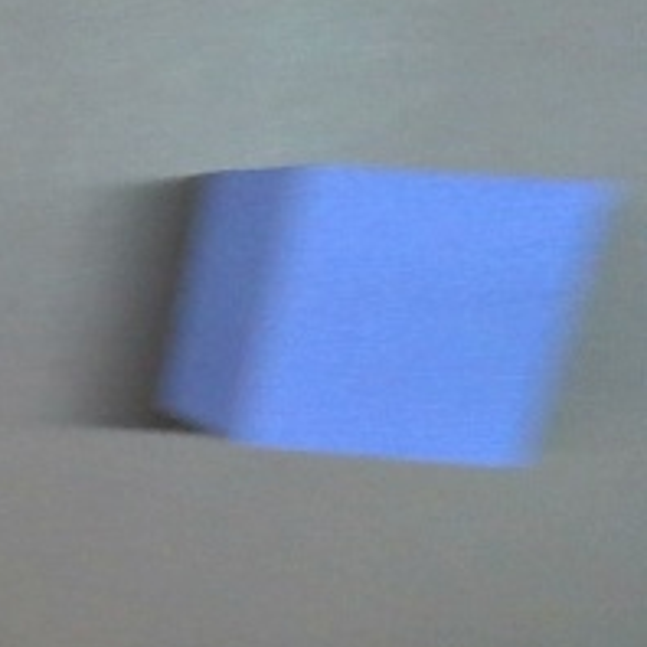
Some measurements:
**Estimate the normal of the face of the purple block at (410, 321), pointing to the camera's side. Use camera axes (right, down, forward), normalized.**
x=0.37, y=0.13, z=-0.92

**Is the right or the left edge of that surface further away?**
the right edge

